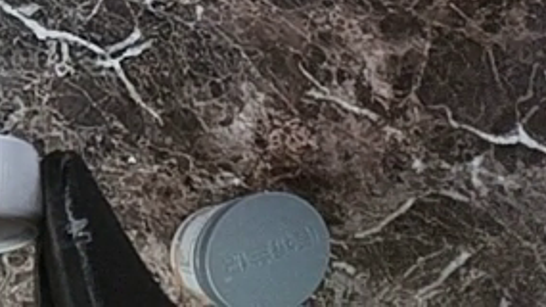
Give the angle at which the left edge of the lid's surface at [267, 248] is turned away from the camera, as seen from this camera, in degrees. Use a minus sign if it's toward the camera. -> -14
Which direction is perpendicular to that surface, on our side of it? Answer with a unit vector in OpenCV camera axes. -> x=0.25, y=-0.13, z=-0.96
